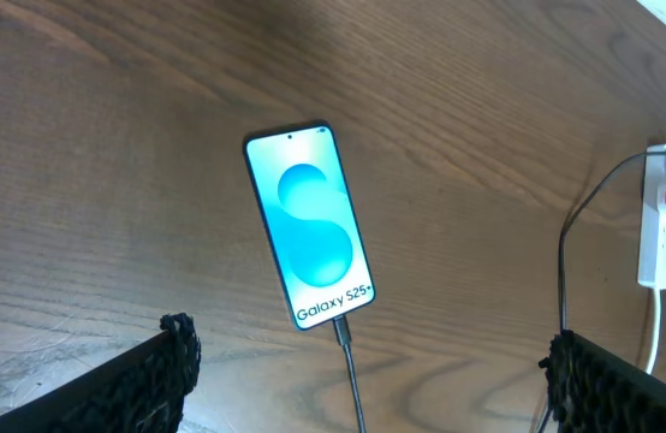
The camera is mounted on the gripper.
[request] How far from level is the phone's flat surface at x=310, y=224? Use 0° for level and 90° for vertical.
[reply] 2°.
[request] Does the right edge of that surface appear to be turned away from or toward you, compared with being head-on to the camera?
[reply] Away from me.
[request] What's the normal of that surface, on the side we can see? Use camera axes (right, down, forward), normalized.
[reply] (0.34, -0.02, -0.94)
